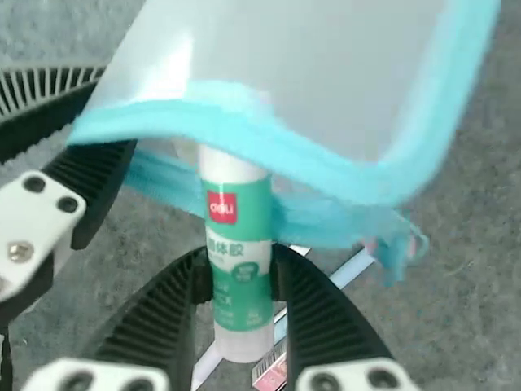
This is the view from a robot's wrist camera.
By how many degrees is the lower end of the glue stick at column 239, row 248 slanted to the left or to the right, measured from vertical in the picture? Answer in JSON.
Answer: {"direction": "right", "degrees": 2}
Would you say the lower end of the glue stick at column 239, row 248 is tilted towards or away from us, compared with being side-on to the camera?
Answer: away
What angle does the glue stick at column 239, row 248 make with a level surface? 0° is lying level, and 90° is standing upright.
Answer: 5°
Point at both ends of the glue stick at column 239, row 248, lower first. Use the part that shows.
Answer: column 243, row 362 and column 235, row 143
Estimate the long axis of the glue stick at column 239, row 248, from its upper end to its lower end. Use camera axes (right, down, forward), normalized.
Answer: [0.02, 0.96, 0.28]
